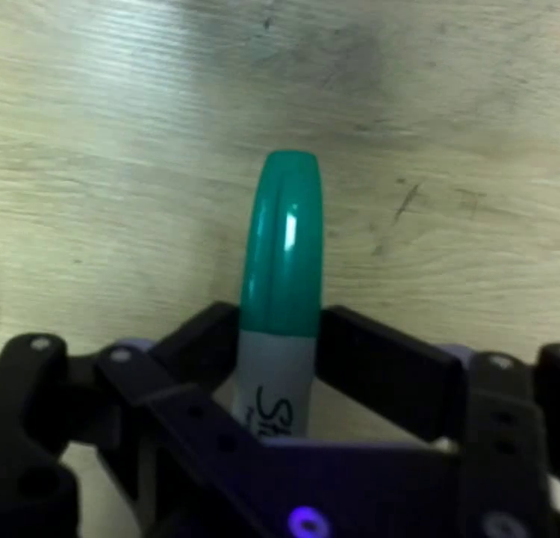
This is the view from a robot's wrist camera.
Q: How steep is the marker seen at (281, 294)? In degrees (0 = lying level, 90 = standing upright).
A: 13°
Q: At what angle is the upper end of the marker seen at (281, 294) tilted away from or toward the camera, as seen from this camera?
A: away from the camera by 2°
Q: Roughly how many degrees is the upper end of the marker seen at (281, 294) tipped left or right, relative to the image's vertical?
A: right by 4°
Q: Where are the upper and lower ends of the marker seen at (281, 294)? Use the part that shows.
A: (291, 151) and (271, 438)
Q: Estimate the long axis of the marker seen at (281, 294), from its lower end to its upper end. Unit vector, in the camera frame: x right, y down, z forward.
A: (0.07, -0.99, 0.08)
